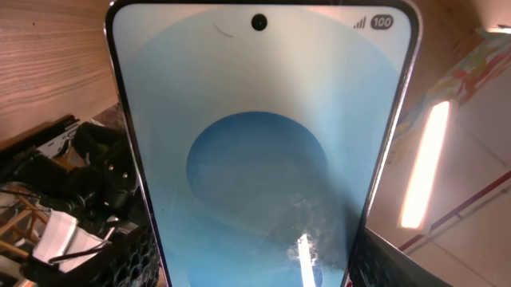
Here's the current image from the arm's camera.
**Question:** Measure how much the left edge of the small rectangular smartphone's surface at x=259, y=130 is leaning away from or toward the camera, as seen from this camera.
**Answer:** 1 degree away from the camera

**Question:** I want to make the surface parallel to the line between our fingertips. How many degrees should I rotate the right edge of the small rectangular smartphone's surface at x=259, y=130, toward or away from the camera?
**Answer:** Turn it 2 degrees away from the camera

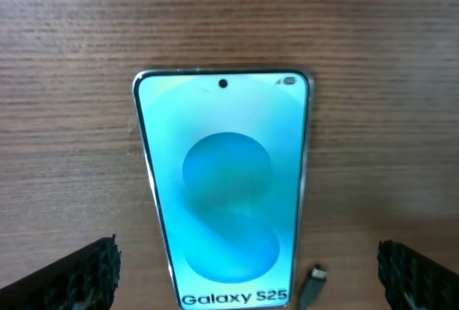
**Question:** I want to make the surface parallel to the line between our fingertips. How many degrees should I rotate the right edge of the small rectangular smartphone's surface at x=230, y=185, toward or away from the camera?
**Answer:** Turn it 5 degrees toward the camera

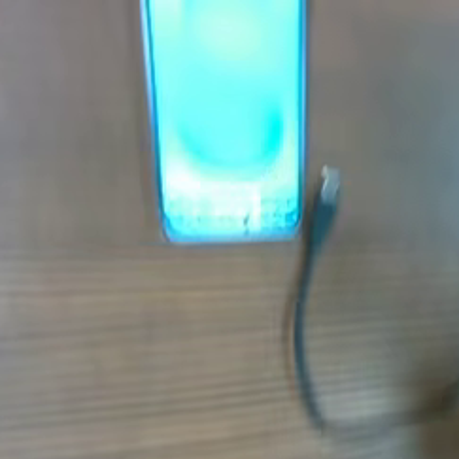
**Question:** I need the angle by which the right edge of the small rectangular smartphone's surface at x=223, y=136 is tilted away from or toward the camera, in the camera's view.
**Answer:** 10 degrees away from the camera

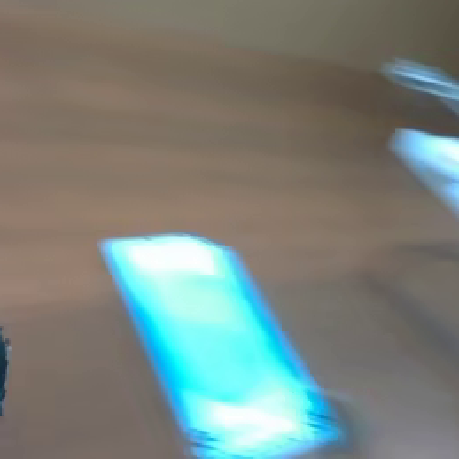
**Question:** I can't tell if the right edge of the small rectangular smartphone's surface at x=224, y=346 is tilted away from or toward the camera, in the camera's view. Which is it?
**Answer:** Away from the camera

